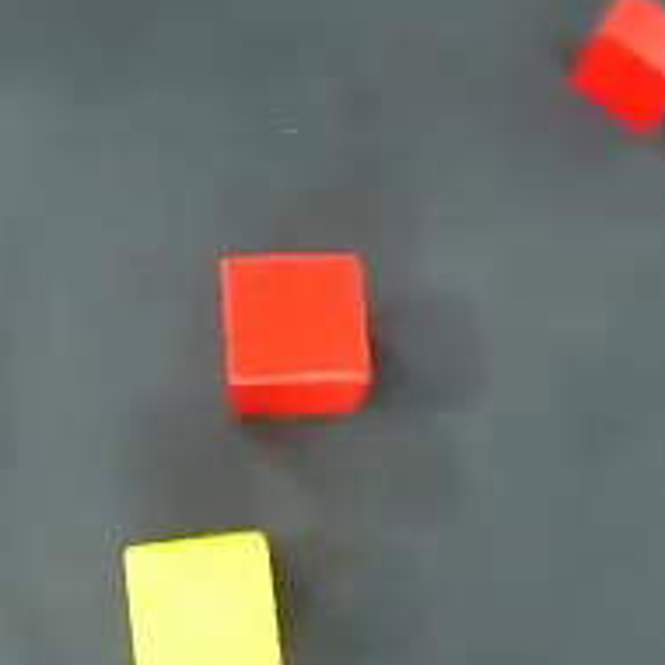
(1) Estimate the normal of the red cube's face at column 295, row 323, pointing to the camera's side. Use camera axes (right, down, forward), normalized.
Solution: [0.10, -0.33, -0.94]
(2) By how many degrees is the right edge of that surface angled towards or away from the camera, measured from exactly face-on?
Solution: Away by 3 degrees
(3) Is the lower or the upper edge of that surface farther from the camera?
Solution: Upper
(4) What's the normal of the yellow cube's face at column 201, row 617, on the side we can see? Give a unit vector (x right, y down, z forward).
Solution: [0.10, -0.32, -0.94]
